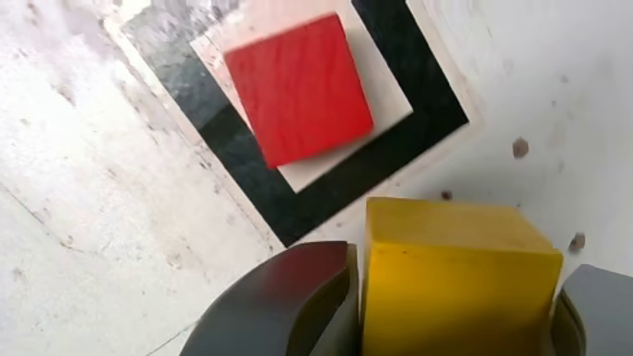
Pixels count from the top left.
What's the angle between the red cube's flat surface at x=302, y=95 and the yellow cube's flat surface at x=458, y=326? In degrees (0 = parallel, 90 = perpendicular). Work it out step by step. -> Normal (right, down, forward): x=0.06, y=0.07, z=-1.00
Other normal: x=-0.12, y=0.14, z=-0.98
Result: 11°
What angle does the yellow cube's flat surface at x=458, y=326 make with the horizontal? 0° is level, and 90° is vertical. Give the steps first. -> Normal (right, down, forward): x=-0.12, y=0.14, z=-0.98
Up: x=0.06, y=0.10, z=-0.99
Result: 10°
